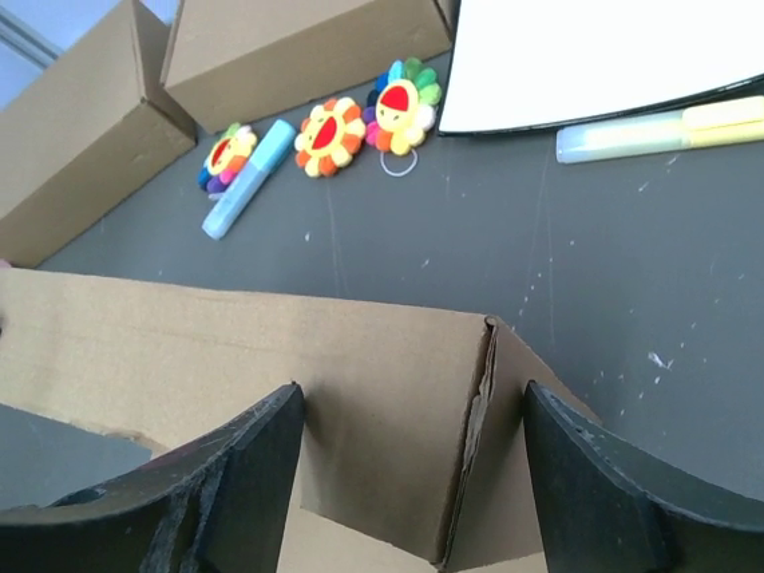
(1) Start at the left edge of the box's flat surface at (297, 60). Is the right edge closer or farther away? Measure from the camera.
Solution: Closer.
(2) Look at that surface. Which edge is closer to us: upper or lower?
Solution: Upper.
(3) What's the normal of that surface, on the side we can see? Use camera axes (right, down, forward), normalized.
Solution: [-0.11, 0.88, -0.47]
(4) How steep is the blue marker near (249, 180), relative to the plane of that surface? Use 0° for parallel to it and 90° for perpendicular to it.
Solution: 46 deg.
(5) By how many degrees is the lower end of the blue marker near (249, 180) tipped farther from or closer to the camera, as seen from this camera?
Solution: Farther by 4 deg.
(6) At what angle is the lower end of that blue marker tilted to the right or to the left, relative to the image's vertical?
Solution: Left by 36 deg.
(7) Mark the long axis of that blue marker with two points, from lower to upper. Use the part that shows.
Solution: (209, 235) and (290, 124)
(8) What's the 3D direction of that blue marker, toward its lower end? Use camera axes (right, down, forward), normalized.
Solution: [-0.61, 0.79, 0.08]
